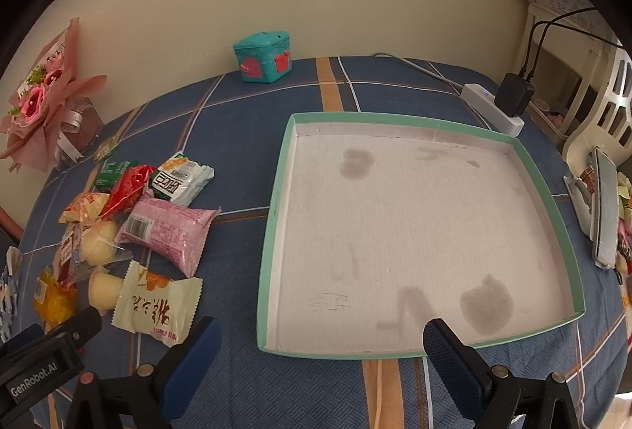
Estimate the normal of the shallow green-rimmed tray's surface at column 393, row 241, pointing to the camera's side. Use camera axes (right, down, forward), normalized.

(-0.07, -0.56, -0.83)

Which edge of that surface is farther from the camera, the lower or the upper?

The upper edge

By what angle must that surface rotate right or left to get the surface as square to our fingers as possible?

Turn it right by 4°

